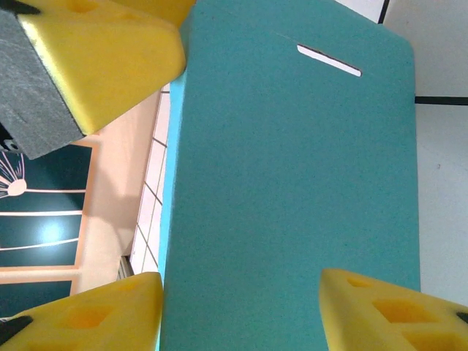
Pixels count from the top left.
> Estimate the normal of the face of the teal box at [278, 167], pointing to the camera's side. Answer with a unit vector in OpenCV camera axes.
[0.48, -0.10, -0.87]
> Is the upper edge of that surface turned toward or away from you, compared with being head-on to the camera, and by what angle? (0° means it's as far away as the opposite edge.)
away from me by 9°
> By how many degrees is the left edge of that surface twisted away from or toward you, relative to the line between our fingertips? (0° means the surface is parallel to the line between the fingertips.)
toward me by 30°
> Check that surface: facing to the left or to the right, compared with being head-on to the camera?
to the right
